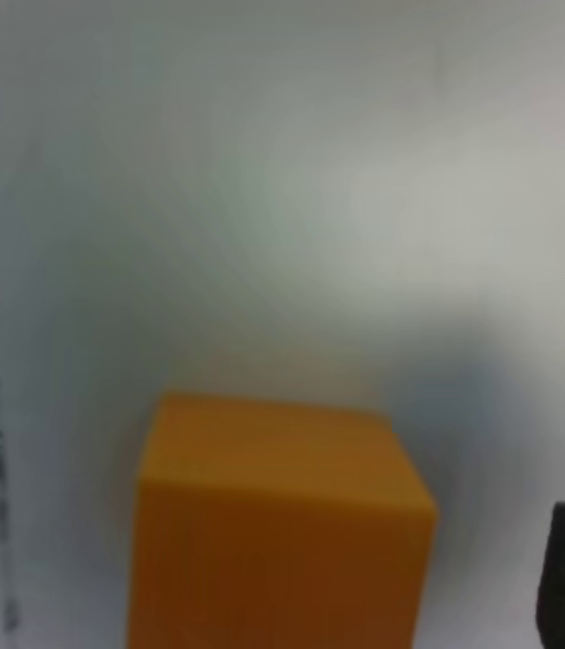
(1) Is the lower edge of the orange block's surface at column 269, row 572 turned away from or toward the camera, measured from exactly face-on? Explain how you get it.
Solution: Normal (right, down, forward): x=0.07, y=0.24, z=-0.97
Result: Away.
